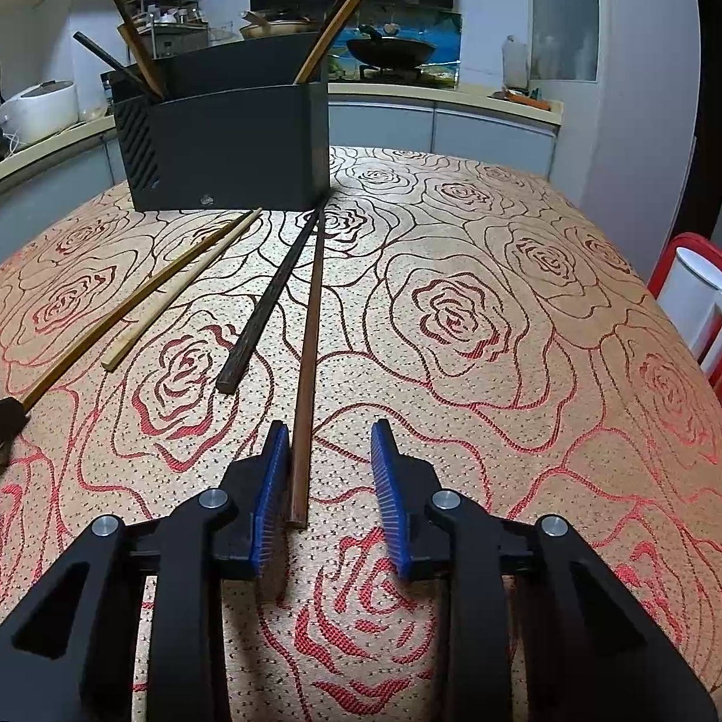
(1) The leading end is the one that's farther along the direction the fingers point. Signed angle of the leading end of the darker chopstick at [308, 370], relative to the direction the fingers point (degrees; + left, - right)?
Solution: -1
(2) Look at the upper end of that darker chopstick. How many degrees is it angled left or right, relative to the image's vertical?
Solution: Right by 5°
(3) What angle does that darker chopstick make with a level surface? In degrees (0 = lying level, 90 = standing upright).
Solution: 1°
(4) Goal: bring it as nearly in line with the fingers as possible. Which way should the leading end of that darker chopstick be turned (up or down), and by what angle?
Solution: Turn it down by 27°
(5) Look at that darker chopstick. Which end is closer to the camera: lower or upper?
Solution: The lower end
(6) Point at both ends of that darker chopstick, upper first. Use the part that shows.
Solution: [323, 211] and [296, 528]
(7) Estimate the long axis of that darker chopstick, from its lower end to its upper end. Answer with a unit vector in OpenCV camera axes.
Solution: [-0.04, -0.70, 0.71]
